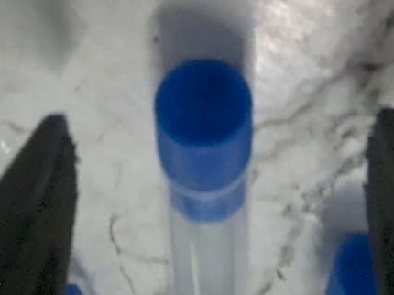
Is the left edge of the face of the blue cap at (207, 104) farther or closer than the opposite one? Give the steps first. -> Normal (right, down, forward): [-0.15, -0.40, -0.90]
Result: Farther.
